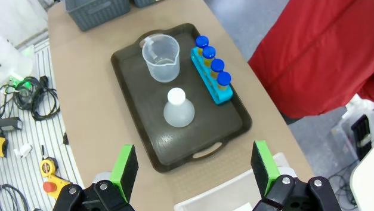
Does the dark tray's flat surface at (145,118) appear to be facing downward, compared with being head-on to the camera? No.
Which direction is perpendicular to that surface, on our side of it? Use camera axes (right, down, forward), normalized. (-0.02, -0.30, -0.95)
